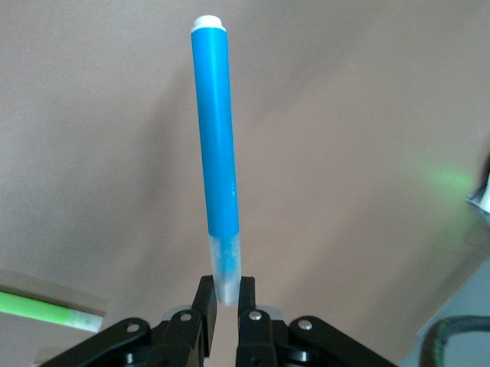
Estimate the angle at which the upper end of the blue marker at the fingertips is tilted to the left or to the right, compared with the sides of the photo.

5° to the left.

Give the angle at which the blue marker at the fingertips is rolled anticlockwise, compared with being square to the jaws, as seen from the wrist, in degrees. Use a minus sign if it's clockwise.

3

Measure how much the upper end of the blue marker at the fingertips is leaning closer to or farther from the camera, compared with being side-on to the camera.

15° closer to the camera.

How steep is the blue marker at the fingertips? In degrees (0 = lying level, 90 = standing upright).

9°.

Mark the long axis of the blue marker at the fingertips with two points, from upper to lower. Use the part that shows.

(206, 15) and (231, 304)

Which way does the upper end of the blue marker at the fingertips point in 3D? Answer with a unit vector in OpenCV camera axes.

x=-0.06, y=-0.96, z=-0.28

